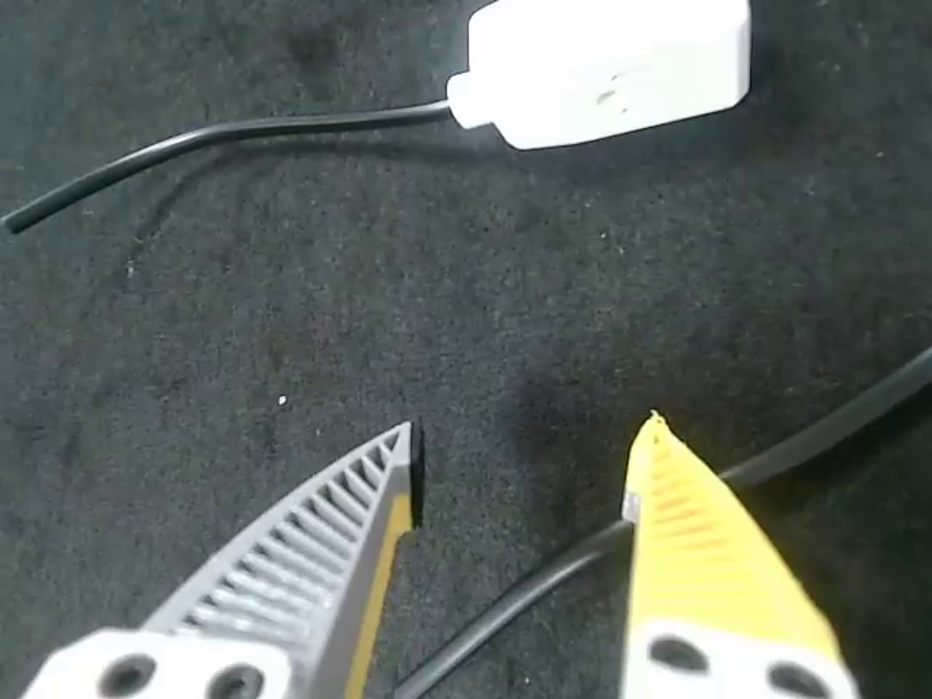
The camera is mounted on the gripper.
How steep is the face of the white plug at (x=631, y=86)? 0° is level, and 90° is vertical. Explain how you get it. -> Normal (right, down, forward): x=0.06, y=0.84, z=-0.54
Up: x=-0.34, y=-0.08, z=-0.94
Result: 66 degrees
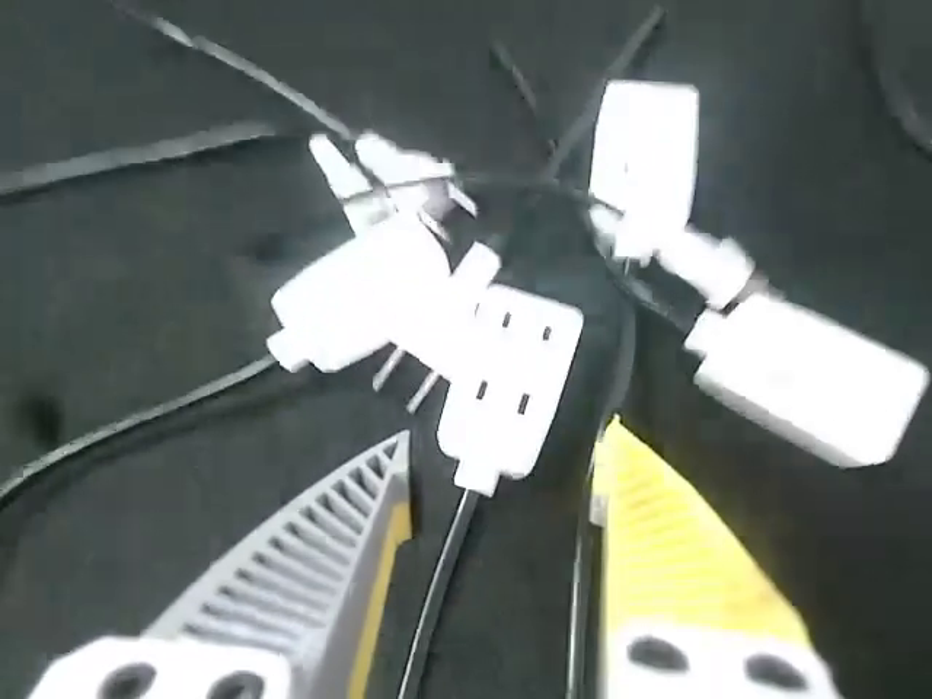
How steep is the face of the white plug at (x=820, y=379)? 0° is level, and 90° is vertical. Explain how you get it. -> Normal (right, down, forward): x=-0.19, y=-0.39, z=-0.90
Up: x=-0.03, y=-0.31, z=-0.95
Result: 11 degrees
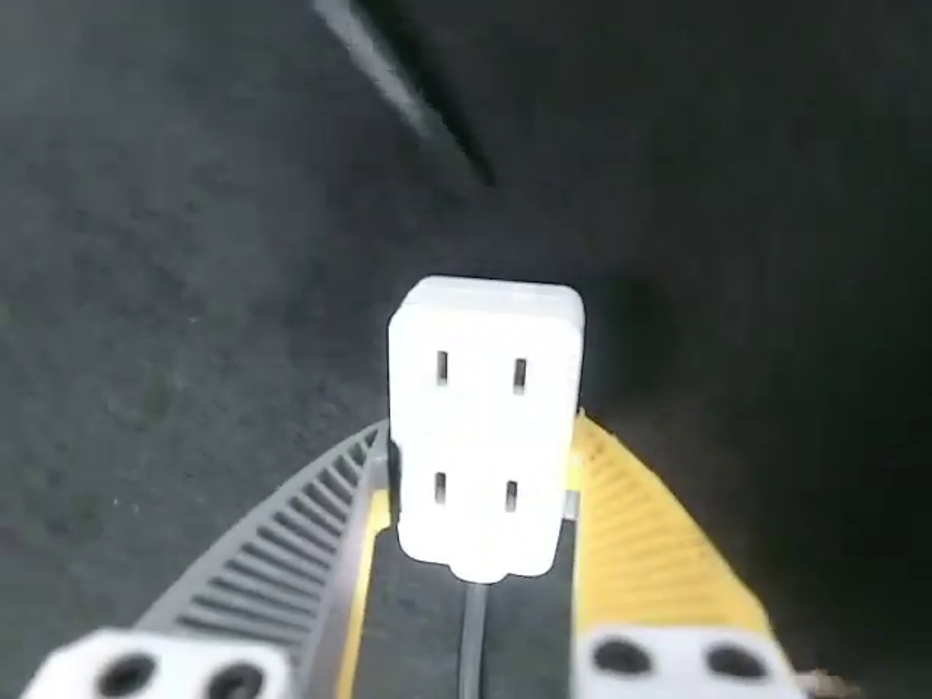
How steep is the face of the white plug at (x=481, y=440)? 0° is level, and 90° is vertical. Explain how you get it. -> Normal (right, down, forward): x=-0.12, y=0.36, z=-0.93
Up: x=-0.10, y=0.30, z=-0.95
Result: 4 degrees
